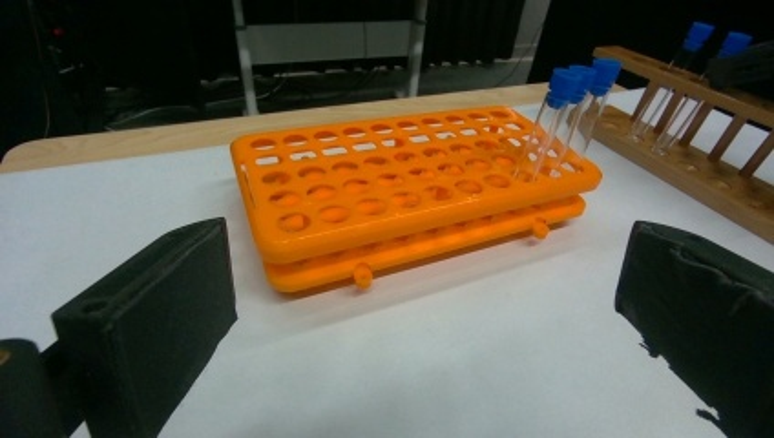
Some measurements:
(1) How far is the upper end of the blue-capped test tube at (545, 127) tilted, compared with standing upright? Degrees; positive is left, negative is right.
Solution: -2
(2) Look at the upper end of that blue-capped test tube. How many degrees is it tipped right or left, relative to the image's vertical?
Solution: 22° right.
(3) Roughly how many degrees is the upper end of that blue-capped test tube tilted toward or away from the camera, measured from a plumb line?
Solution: 9° toward.
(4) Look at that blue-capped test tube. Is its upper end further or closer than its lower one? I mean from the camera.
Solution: Closer.
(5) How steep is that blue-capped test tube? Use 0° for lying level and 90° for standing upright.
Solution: 80°.
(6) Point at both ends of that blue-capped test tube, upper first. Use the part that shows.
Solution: (569, 69) and (524, 180)
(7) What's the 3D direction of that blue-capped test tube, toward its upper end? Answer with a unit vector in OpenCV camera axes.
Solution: [0.04, -0.66, -0.75]
